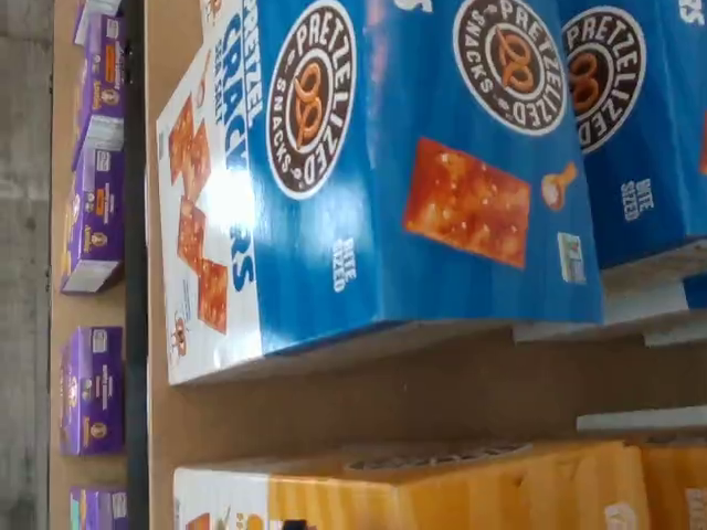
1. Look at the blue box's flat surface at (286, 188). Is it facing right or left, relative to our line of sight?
Left
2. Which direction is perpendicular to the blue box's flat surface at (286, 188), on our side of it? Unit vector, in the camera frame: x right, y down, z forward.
(-0.87, -0.06, -0.50)
